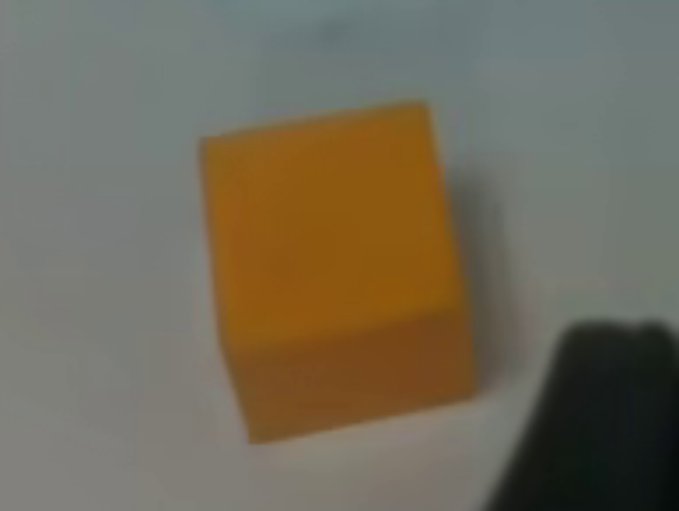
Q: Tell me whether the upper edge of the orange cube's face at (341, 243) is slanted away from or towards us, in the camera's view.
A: away
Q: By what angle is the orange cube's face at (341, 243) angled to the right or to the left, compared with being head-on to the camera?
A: 5 degrees left
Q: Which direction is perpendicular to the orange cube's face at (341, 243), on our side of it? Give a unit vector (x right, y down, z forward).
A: x=-0.08, y=-0.41, z=-0.91
